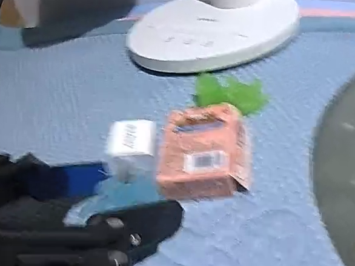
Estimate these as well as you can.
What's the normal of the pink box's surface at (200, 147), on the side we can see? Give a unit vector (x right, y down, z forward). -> [-0.29, -0.72, -0.63]
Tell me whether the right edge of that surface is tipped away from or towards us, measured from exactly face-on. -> towards us
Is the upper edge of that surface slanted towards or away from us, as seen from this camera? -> away from us
